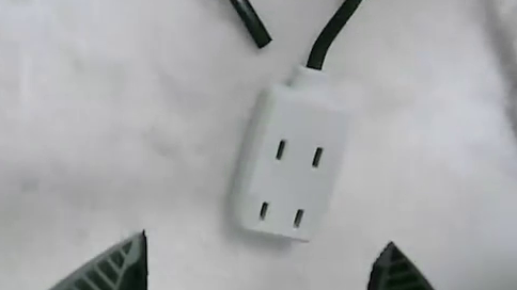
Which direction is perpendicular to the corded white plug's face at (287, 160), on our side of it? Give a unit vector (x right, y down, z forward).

(0.16, 0.37, -0.91)

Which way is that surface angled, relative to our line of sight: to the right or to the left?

right

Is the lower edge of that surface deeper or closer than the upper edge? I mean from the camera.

deeper

